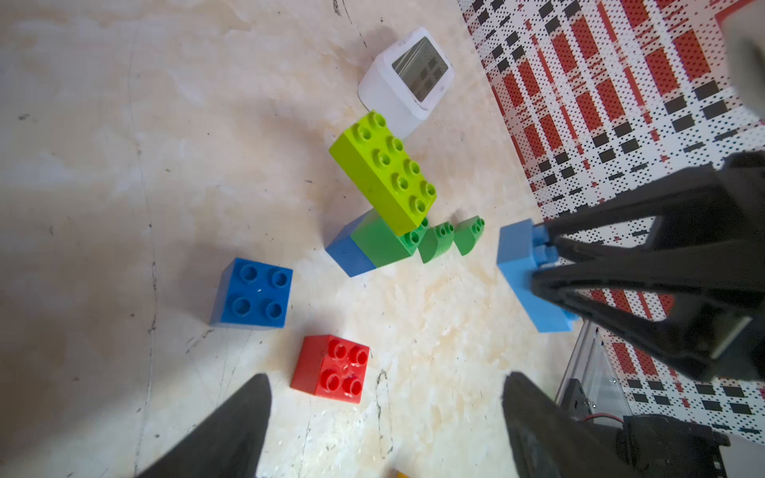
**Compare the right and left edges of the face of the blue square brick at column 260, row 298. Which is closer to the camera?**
the left edge

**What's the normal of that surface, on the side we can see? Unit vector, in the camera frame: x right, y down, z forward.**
x=0.58, y=-0.30, z=-0.76

